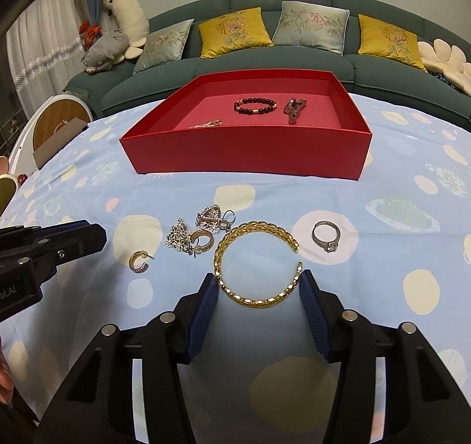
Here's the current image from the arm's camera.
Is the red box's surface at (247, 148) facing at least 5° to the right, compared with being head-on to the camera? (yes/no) No.
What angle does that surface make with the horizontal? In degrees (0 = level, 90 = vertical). 89°.
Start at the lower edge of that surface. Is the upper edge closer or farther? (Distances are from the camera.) Closer.
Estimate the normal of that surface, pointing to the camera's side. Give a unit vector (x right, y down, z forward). x=-0.22, y=0.79, z=-0.57
